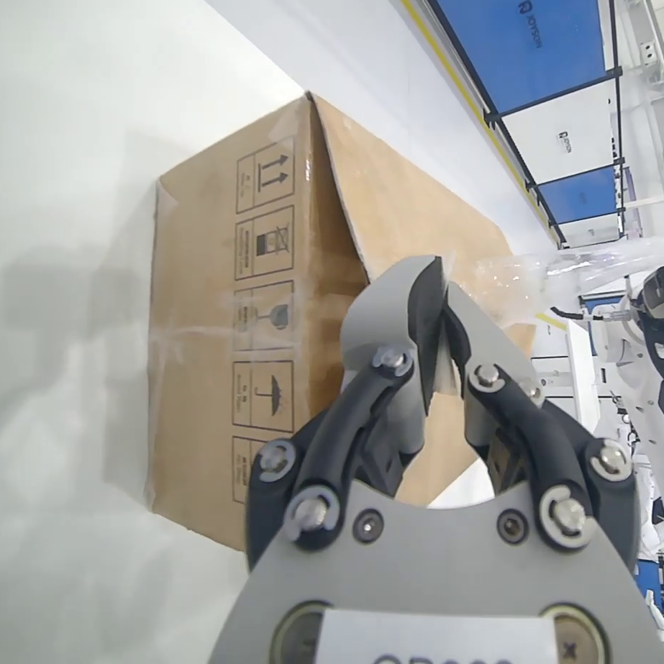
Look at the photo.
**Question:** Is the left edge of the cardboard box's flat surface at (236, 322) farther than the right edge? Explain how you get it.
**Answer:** Normal (right, down, forward): x=-0.71, y=0.02, z=-0.70
Result: yes

